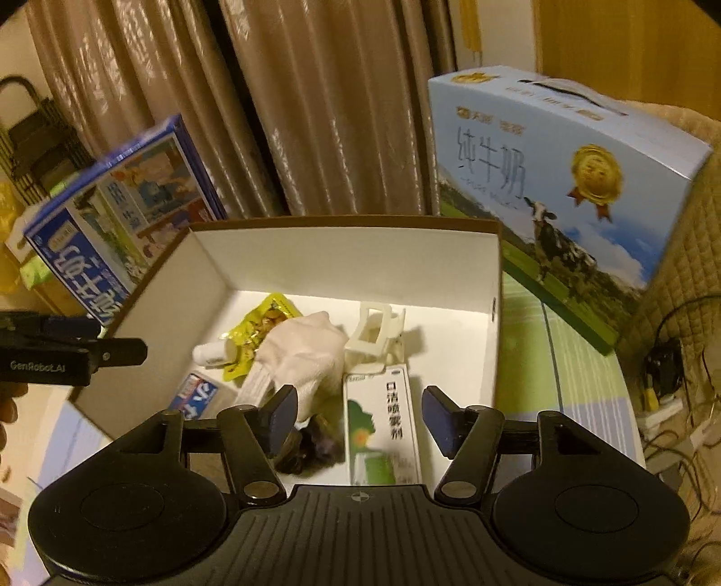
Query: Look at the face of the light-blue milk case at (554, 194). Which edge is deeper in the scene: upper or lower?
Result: the lower edge
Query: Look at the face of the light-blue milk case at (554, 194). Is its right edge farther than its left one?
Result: no
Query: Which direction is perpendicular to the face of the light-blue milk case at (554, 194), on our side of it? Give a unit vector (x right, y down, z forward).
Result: x=-0.85, y=0.48, z=-0.22
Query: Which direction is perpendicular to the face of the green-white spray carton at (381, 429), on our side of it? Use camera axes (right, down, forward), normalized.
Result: x=-0.19, y=-0.68, z=-0.71
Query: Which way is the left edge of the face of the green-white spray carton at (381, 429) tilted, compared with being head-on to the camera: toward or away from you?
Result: away from me
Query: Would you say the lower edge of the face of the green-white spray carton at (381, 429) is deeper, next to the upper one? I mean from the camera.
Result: no
